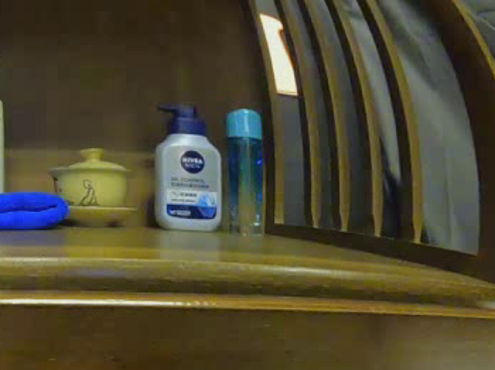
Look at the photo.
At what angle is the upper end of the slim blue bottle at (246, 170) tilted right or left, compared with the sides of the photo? left by 1 degree
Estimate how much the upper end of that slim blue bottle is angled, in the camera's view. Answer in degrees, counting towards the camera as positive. -2
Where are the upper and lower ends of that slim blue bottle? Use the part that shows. (242, 108) and (245, 232)
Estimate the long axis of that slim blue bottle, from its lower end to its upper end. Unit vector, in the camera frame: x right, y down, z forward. x=0.04, y=-1.00, z=0.00
